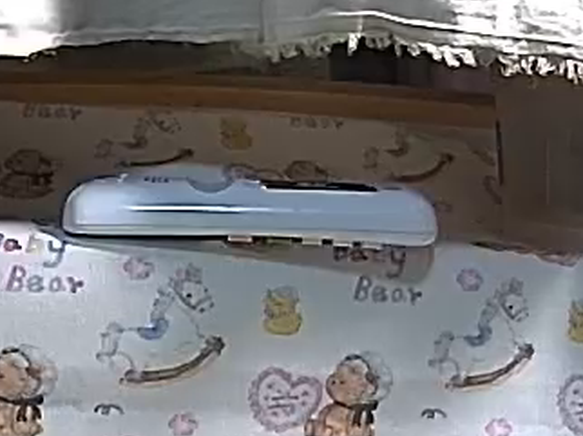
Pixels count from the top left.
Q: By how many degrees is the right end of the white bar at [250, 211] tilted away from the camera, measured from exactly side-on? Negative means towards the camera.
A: 2
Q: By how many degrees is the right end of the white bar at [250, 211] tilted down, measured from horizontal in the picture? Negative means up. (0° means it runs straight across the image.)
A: 4
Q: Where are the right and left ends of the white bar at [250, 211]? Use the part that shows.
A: [437, 225] and [62, 202]
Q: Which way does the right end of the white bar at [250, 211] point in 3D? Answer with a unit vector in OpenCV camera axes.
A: x=1.00, y=0.06, z=0.08
